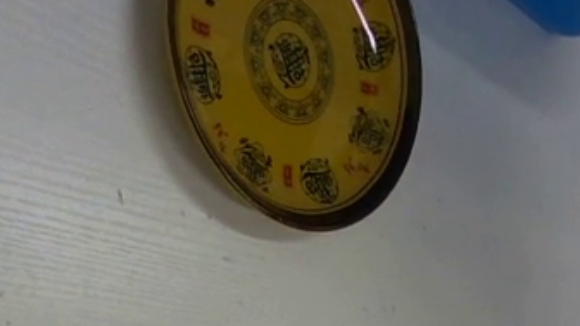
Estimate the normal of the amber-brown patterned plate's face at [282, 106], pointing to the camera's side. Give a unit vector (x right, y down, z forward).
[0.68, -0.19, -0.71]
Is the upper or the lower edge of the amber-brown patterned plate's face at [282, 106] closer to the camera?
Lower
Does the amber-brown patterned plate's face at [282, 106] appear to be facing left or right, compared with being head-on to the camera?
Right
